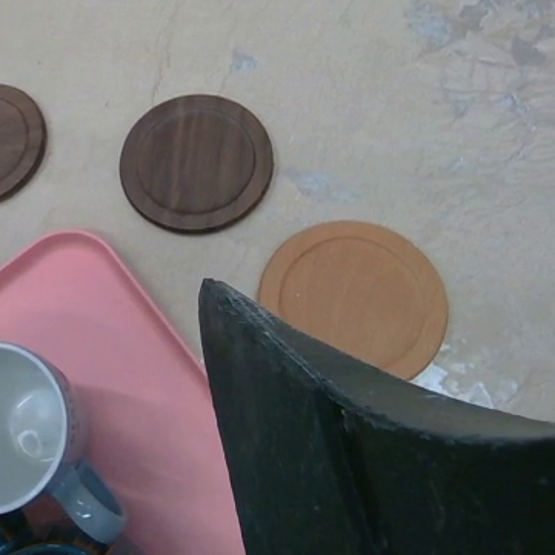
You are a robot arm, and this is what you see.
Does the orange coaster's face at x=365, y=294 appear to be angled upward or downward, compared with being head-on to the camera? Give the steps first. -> Normal (right, down, forward): x=0.04, y=-0.25, z=-0.97
Result: Upward.
